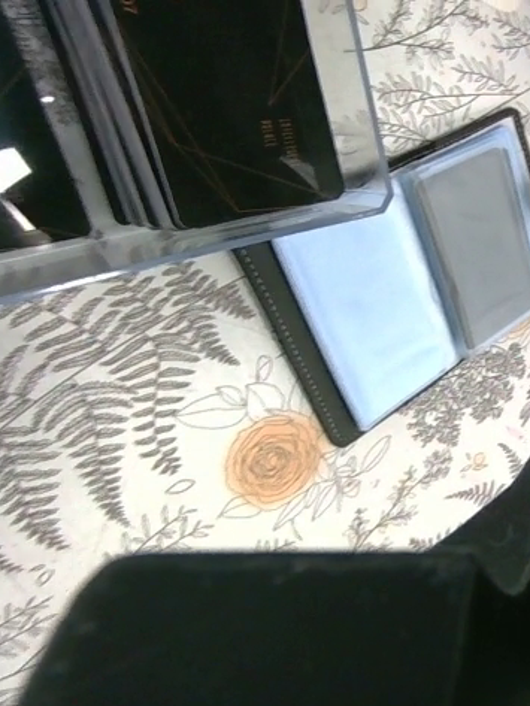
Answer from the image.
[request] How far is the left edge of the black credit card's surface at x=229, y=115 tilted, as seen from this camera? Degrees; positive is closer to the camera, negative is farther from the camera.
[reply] 23
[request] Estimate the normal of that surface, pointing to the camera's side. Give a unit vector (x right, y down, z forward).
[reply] x=0.42, y=0.19, z=-0.89
